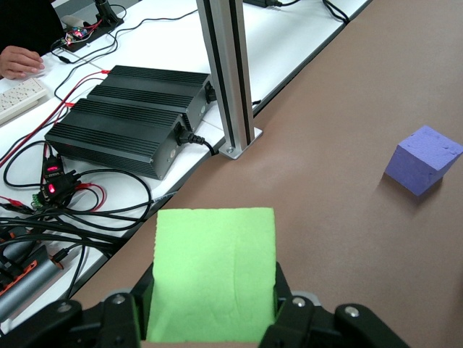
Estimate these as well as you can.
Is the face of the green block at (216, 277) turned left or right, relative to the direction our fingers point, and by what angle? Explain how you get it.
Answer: Normal (right, down, forward): [-0.06, -0.41, -0.91]
Fingers: [0.01, -0.08, 1.00]
Result: left by 3 degrees
